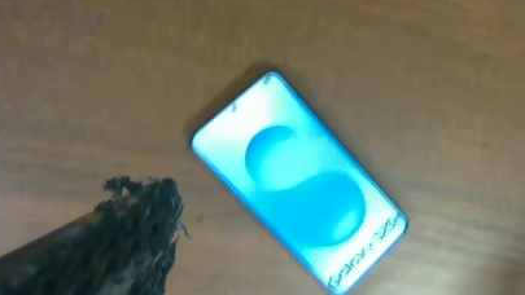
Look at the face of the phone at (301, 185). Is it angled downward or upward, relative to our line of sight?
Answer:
downward
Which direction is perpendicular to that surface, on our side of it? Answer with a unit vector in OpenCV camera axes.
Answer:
(0.01, 0.17, -0.99)
